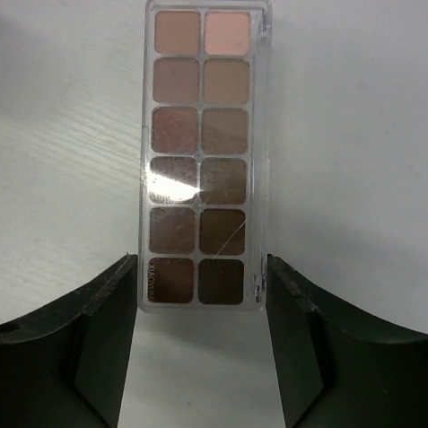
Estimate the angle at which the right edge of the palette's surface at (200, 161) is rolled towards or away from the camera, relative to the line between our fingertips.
3° away from the camera.
